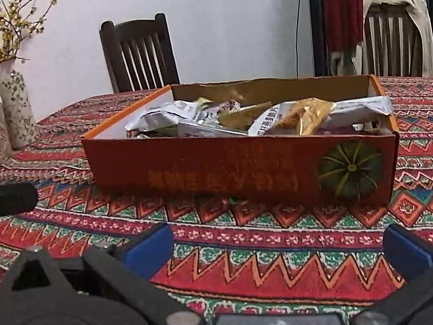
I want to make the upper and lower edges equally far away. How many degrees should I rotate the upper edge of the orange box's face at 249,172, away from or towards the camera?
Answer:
turn it away from the camera by 34°
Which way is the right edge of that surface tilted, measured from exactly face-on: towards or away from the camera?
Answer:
towards
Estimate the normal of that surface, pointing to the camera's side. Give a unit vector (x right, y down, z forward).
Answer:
x=-0.33, y=0.51, z=-0.79
